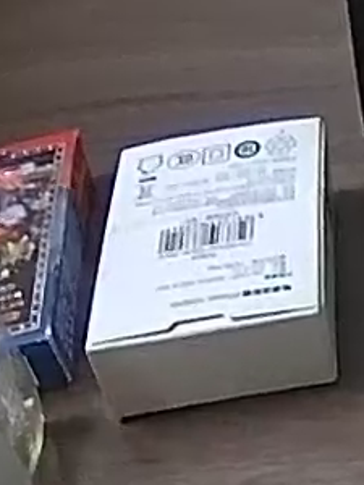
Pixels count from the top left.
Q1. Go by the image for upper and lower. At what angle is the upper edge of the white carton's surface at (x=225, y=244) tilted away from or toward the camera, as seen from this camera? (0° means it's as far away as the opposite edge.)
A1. Away from the camera by 50 degrees.

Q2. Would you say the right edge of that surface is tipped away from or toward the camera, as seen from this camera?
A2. Toward the camera.

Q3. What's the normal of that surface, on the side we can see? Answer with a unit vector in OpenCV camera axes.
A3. [-0.24, -0.74, -0.62]

